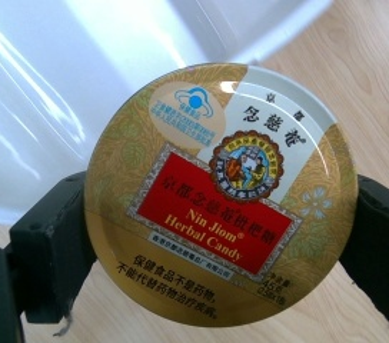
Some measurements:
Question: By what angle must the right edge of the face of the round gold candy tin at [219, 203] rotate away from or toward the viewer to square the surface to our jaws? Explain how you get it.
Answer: Normal (right, down, forward): (0.03, 0.18, -0.98)
Line between the fingertips: (1.00, 0.01, 0.03)
Result: 0 deg

